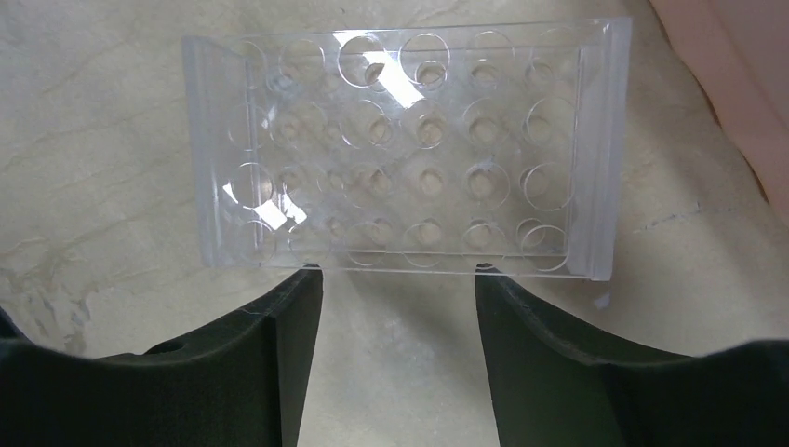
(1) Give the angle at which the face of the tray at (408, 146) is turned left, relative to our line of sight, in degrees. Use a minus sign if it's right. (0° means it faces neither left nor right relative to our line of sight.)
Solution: 6
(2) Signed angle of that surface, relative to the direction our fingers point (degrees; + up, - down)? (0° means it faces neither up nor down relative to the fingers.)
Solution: 41
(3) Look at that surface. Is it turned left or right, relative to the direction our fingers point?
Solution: Left.
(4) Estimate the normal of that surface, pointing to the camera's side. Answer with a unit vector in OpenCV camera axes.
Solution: x=-0.15, y=0.17, z=-0.97
